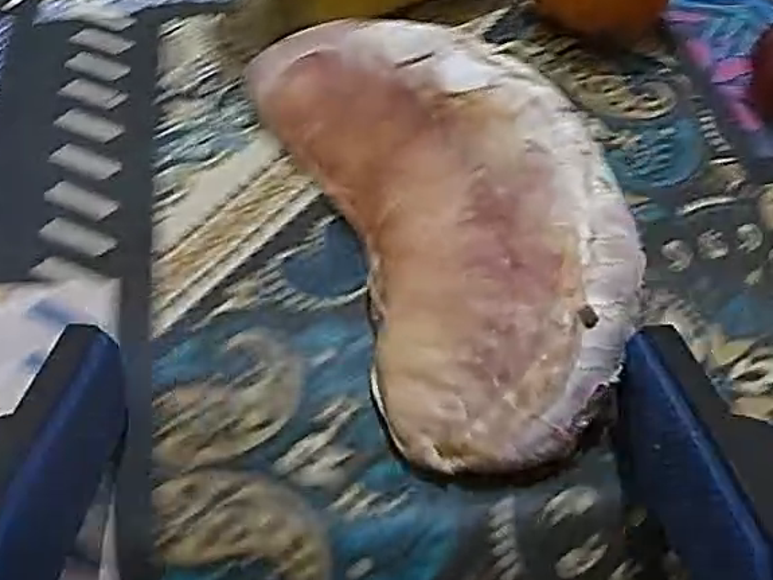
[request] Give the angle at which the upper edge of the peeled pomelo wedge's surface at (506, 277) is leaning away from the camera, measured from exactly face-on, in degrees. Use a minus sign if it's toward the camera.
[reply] 18
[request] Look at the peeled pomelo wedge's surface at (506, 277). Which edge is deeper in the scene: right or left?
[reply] left
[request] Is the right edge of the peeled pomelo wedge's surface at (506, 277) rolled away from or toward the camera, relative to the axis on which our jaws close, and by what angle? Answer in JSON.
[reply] {"direction": "toward", "degrees": 25}
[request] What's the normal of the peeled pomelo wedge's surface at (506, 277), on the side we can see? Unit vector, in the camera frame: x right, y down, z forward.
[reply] (-0.40, -0.30, -0.87)
